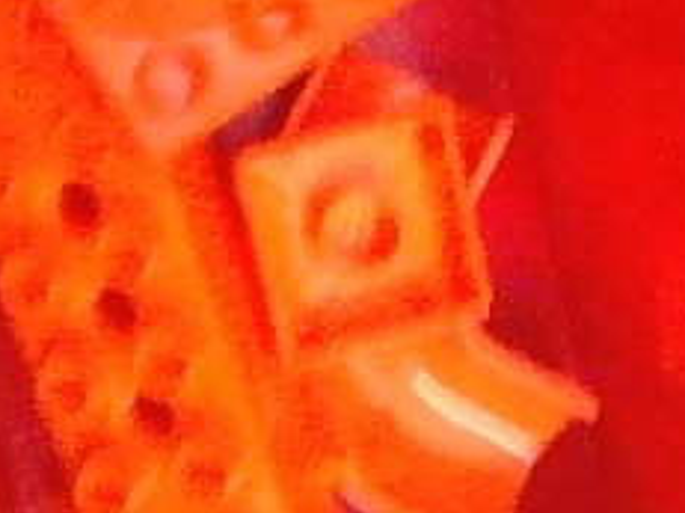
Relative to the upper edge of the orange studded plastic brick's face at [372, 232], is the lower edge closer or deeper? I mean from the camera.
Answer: deeper
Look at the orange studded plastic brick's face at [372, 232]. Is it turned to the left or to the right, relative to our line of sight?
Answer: right
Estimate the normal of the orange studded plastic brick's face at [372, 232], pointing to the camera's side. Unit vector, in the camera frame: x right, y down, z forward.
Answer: (0.19, 0.19, -0.96)
